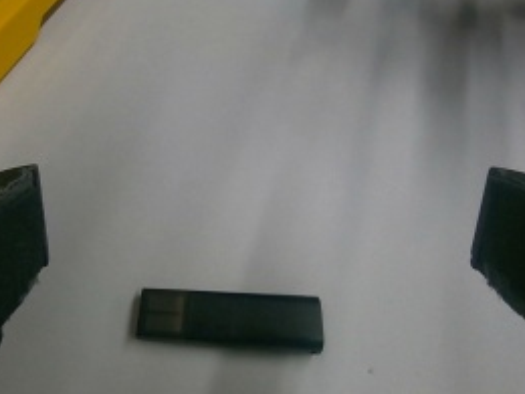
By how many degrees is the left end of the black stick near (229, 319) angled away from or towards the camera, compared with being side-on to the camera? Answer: 5 degrees towards
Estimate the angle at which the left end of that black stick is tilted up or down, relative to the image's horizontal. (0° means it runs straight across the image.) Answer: 3 degrees up
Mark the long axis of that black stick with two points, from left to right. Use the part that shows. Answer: (136, 313) and (323, 325)
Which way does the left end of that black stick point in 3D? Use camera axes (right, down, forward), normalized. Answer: [-0.99, -0.07, -0.14]
